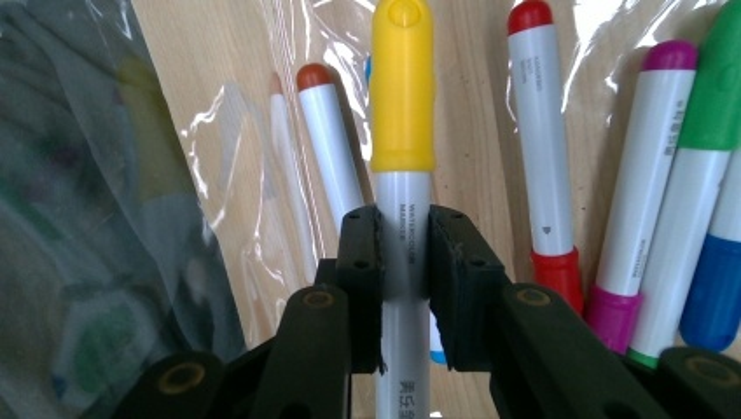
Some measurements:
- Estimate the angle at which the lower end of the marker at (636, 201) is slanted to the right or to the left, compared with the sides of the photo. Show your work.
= Ends: lower (601, 347); upper (674, 40)
Result: 13° left
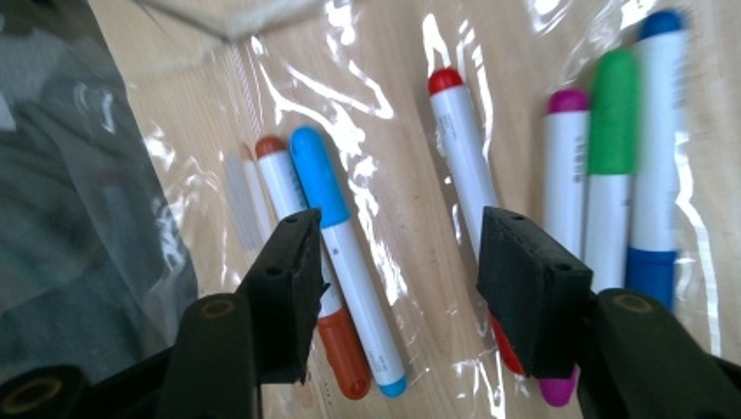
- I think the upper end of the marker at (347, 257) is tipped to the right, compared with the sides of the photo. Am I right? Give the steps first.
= Ends: upper (301, 127); lower (397, 396)
Result: nope
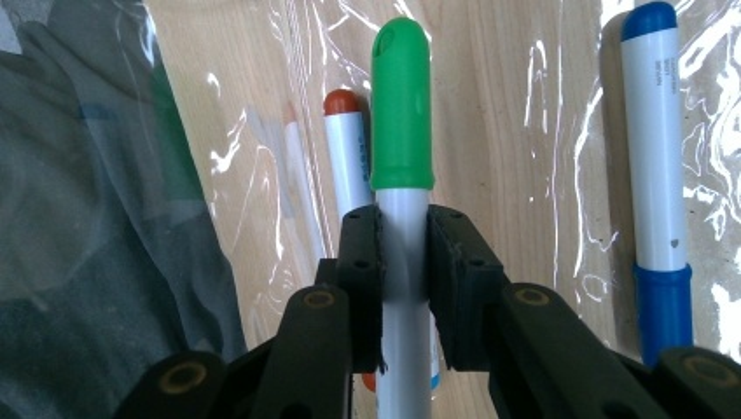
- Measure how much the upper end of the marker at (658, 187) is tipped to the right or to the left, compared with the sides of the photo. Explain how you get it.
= Ends: upper (649, 3); lower (668, 368)
Result: 3° left
